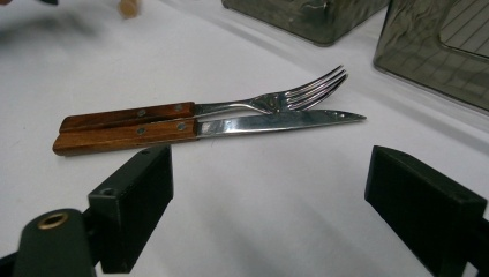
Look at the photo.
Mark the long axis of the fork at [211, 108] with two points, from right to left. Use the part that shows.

[348, 94] and [57, 125]

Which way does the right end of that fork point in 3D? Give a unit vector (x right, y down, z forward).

(0.99, -0.10, -0.01)

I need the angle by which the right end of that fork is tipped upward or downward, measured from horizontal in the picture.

upward by 6 degrees

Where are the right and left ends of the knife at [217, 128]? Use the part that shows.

[364, 113] and [52, 145]

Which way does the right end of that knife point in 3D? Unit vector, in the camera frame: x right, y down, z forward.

(0.99, -0.10, 0.00)

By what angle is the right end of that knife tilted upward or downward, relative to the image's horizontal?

upward by 6 degrees

